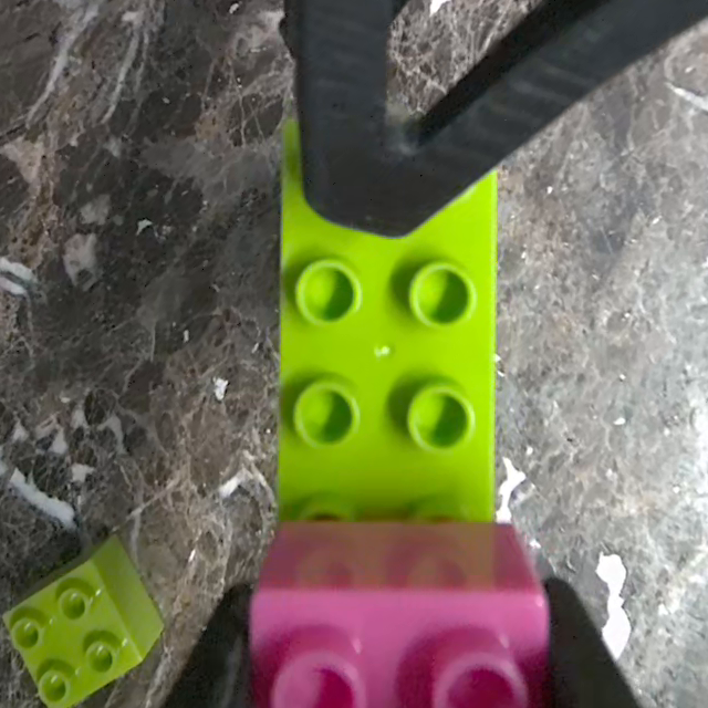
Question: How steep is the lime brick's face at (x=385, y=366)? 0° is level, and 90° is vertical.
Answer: 5 deg.

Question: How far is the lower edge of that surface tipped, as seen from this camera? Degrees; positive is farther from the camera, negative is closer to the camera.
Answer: 7

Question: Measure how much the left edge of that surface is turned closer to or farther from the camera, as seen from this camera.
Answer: 0 deg.

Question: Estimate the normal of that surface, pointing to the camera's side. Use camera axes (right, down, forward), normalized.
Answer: [-0.04, 0.10, -0.99]

